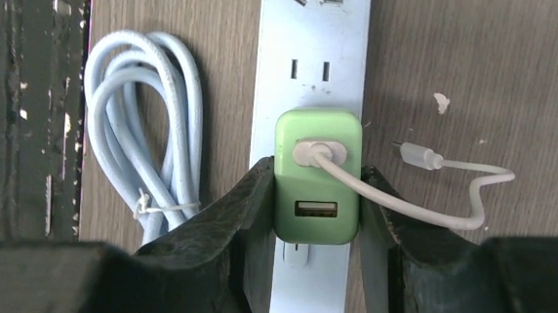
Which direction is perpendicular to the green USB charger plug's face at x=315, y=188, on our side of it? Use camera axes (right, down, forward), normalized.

(-0.15, 0.18, -0.97)

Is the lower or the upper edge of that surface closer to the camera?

upper

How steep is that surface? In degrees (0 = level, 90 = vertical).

9°

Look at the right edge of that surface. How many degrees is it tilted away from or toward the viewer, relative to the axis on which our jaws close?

toward by 2°

